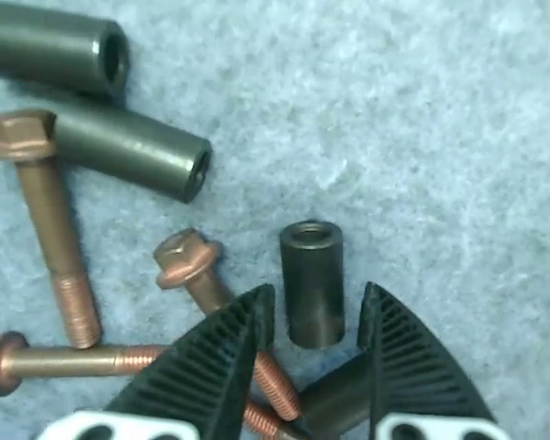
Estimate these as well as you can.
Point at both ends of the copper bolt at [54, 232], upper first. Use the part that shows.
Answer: [18, 111] and [89, 346]
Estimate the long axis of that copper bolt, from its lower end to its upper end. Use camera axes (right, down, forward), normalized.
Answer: (0.00, -0.87, -0.49)
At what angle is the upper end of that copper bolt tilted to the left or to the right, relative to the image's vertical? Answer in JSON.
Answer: {"direction": "left", "degrees": 17}
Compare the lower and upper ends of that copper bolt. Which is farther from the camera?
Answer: Lower.
